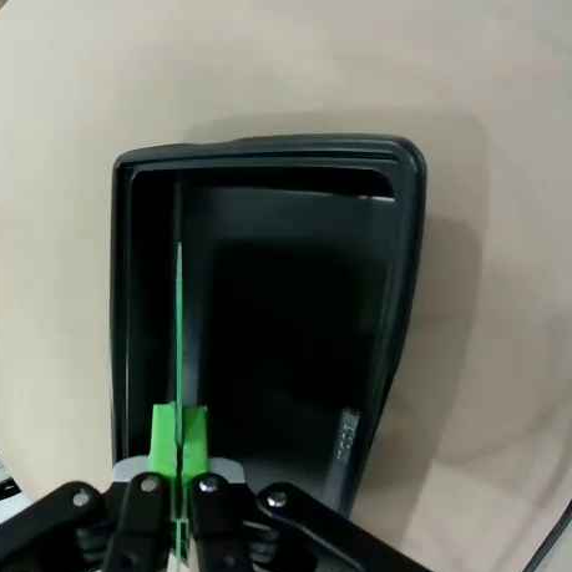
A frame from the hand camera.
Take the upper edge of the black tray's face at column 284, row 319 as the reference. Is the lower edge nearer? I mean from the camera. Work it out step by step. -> Normal (right, down, forward): x=-0.60, y=0.10, z=-0.79
Result: no
